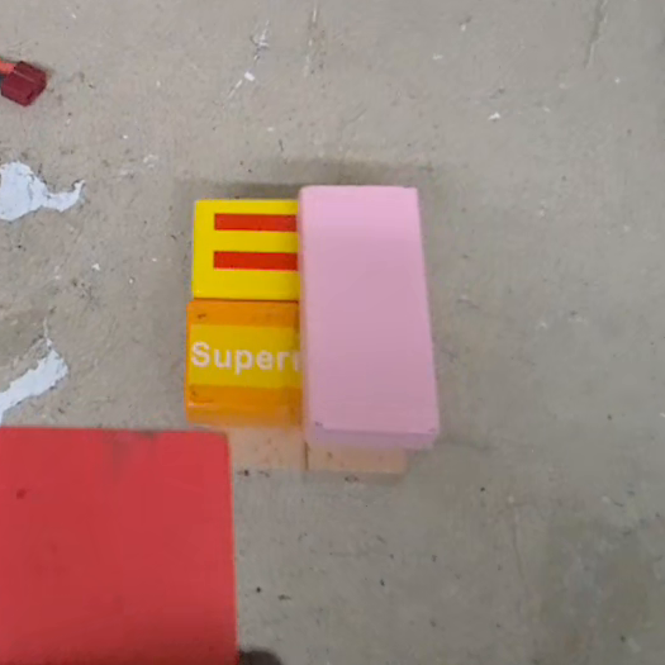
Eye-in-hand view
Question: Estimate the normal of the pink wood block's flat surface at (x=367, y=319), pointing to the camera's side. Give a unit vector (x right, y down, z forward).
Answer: (0.10, -0.33, -0.94)

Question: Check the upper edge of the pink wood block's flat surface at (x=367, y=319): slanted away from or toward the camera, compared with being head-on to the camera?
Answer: away

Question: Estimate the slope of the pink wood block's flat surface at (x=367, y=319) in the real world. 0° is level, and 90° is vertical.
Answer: 1 deg

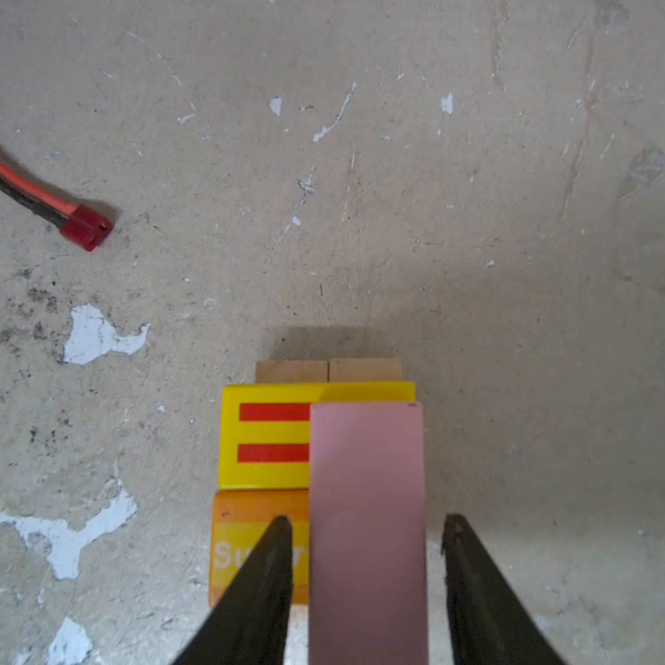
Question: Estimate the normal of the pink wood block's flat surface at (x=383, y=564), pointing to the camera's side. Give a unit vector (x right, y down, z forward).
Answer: (-0.08, -0.18, -0.98)

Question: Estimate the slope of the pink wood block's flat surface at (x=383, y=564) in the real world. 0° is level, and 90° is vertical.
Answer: 3 deg

